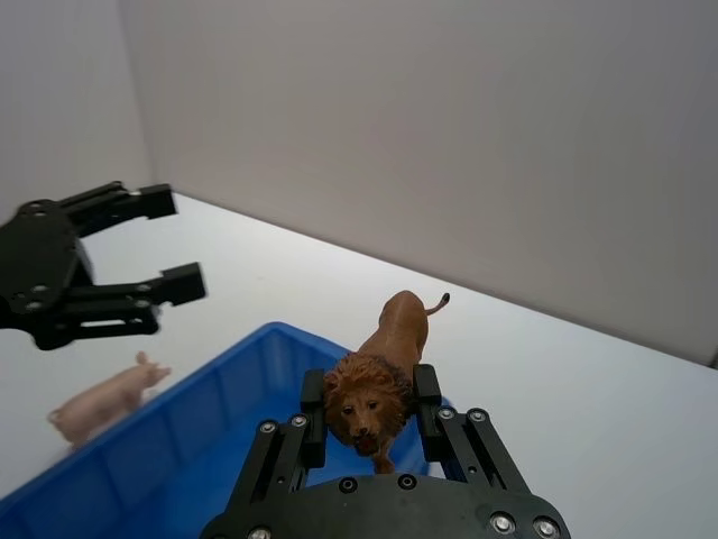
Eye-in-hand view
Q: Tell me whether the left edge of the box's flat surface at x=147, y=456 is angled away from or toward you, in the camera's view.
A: Toward
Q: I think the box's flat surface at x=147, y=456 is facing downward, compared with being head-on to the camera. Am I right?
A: Yep
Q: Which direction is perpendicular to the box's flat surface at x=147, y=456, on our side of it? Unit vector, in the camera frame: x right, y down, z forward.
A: x=0.82, y=0.23, z=-0.53
